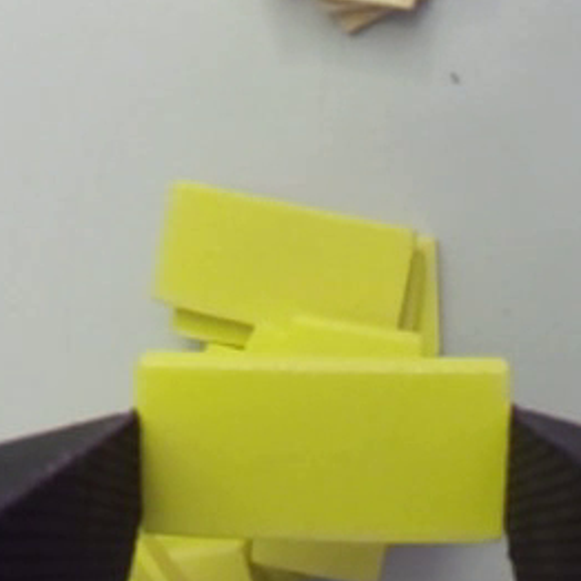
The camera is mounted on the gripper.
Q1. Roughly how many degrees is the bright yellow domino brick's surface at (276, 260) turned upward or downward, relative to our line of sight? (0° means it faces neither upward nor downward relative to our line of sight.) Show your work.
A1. Normal (right, down, forward): x=-0.17, y=0.08, z=-0.98
Result: 3 degrees down

